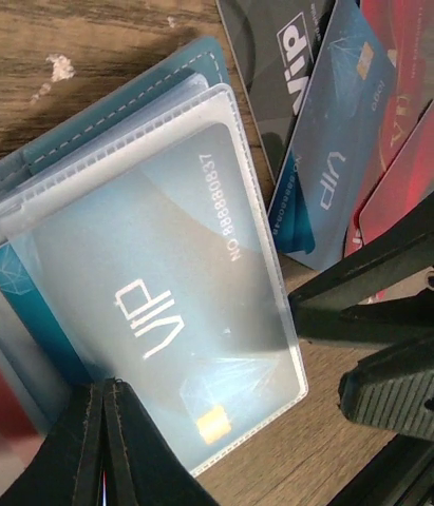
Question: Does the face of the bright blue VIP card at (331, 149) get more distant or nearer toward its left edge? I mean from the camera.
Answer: nearer

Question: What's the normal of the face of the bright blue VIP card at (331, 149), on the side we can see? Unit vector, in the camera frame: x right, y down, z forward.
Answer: x=0.77, y=0.18, z=-0.61

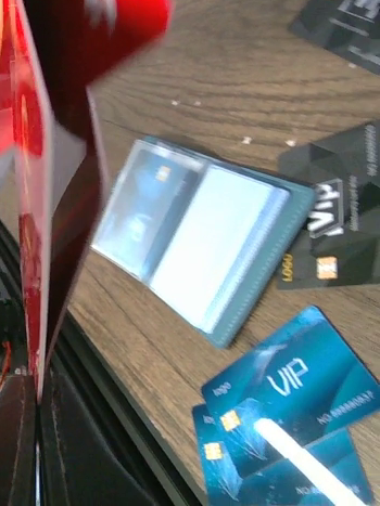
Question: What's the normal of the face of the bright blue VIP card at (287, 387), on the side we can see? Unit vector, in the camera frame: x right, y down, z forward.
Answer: x=-0.67, y=-0.25, z=-0.69

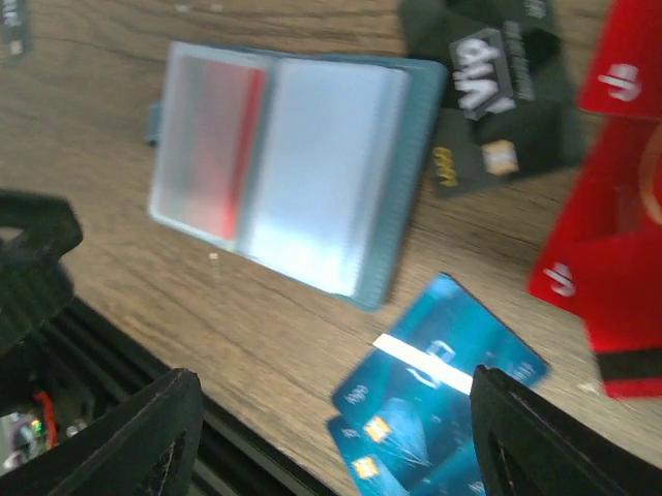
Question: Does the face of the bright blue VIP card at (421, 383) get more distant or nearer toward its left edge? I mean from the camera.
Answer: more distant

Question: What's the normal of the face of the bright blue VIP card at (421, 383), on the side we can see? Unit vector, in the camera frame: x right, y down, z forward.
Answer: x=-0.52, y=0.06, z=-0.85

